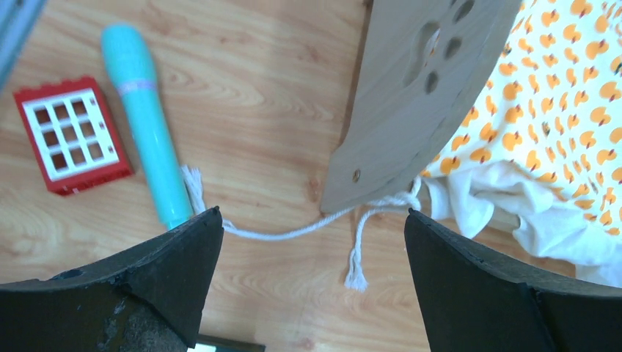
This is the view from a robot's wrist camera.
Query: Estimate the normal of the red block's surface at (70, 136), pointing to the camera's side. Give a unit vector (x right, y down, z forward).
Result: x=0.30, y=-0.22, z=-0.93
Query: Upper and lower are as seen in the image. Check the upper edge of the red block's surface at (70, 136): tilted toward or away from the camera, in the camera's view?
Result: Away from the camera.
